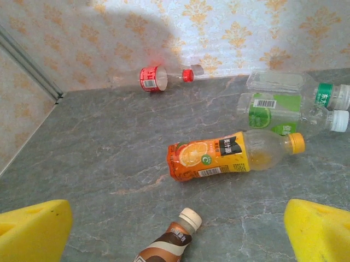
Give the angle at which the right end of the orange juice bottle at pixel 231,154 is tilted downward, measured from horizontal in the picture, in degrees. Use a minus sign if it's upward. -10
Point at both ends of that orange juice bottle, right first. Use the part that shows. 304,141 and 167,166
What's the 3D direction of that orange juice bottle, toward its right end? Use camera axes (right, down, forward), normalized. x=0.95, y=-0.20, z=-0.22
